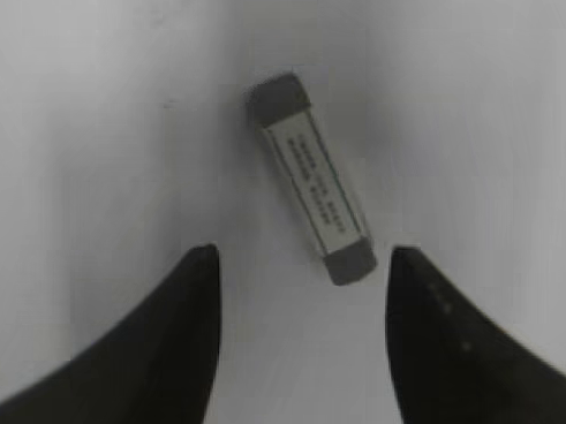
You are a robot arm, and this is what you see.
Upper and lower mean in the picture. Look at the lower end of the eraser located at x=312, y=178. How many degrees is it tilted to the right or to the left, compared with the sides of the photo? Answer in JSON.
{"direction": "right", "degrees": 25}
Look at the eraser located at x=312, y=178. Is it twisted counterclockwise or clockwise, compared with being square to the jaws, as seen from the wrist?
CCW
